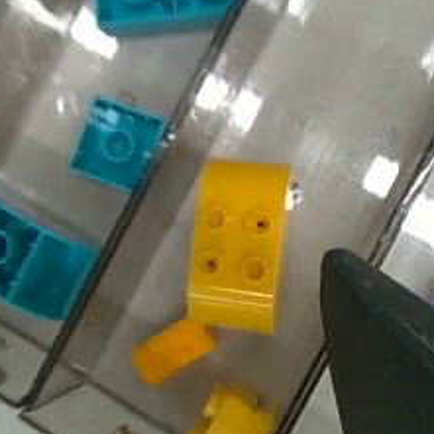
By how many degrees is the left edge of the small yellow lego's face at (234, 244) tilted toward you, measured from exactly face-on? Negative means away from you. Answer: -7
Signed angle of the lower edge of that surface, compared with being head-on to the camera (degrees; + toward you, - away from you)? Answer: 2
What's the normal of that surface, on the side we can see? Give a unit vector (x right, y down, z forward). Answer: (-0.15, -0.06, -0.99)
